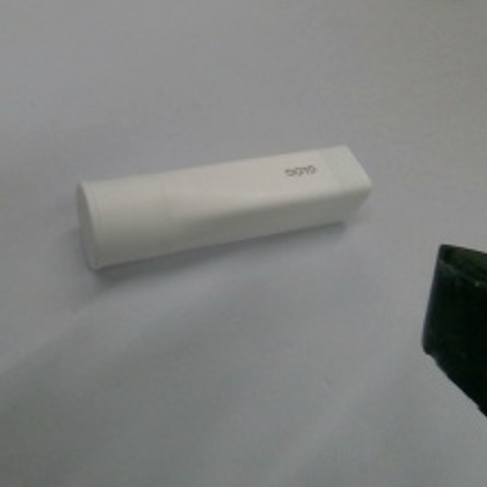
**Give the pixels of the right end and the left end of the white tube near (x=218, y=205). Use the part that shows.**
(x=370, y=179) and (x=79, y=229)

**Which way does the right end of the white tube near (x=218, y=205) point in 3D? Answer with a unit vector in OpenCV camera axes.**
[0.88, -0.18, 0.45]

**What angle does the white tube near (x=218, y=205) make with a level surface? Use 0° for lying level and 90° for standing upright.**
2 degrees.

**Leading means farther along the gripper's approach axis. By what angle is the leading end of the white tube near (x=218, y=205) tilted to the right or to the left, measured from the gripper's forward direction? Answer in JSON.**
{"direction": "right", "degrees": 72}

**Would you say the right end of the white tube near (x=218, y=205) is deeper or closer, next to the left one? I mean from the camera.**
Deeper.

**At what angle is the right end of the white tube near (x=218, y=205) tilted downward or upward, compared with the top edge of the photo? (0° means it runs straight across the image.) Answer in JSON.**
{"direction": "up", "degrees": 10}

